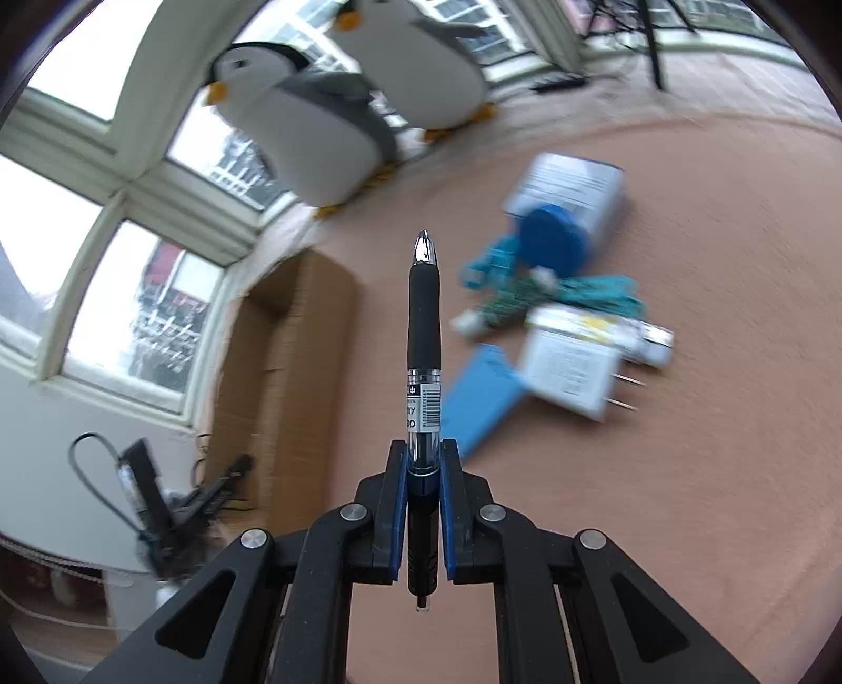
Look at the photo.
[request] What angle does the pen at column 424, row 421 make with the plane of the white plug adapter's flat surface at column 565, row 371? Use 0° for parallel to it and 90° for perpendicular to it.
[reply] 13°
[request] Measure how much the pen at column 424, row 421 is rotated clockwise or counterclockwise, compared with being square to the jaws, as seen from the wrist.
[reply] 0°
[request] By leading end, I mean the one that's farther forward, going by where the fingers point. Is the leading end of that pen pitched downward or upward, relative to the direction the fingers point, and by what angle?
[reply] Up by 69°
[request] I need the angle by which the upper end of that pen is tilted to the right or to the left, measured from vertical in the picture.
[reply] 0°
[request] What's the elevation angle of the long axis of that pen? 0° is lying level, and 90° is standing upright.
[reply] 12°
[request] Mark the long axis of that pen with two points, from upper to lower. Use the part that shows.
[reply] column 425, row 230 and column 423, row 611
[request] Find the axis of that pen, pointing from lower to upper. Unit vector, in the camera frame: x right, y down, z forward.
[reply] x=0.01, y=-0.98, z=0.18
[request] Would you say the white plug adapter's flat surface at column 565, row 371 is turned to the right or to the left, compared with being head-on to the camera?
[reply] Left
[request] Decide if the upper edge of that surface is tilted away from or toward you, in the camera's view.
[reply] Away
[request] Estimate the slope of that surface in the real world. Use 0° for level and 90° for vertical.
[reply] 1°
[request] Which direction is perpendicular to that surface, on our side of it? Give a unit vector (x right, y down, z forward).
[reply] x=-0.60, y=-0.37, z=-0.71
